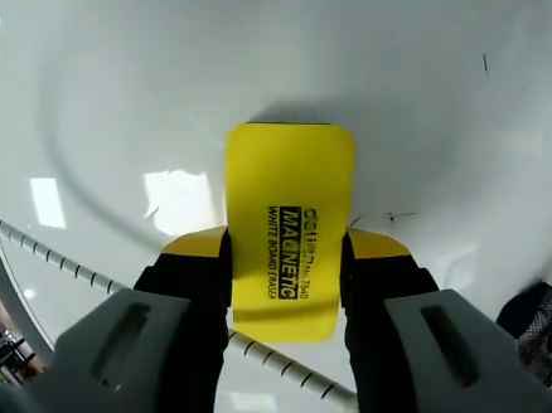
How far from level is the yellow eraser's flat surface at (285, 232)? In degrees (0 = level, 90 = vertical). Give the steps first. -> Normal (right, down, forward): [-0.03, 0.24, -0.97]
Up: [-0.03, 0.31, -0.95]
Result: 4°
